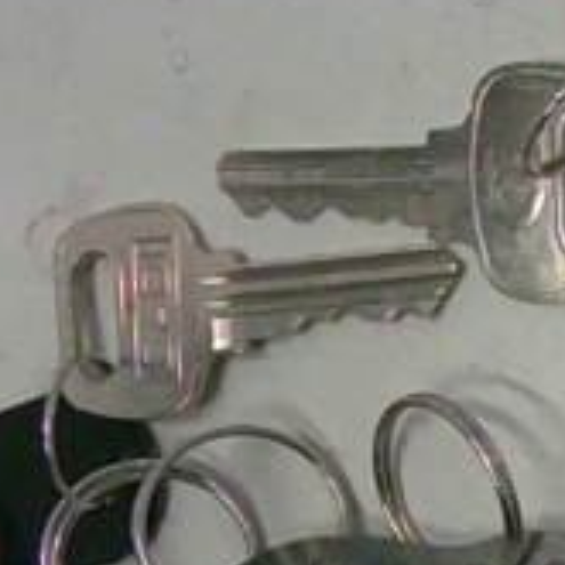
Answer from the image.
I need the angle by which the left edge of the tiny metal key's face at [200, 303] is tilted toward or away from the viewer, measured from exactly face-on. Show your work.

Normal (right, down, forward): x=-0.60, y=0.00, z=-0.80
Result: away by 40°

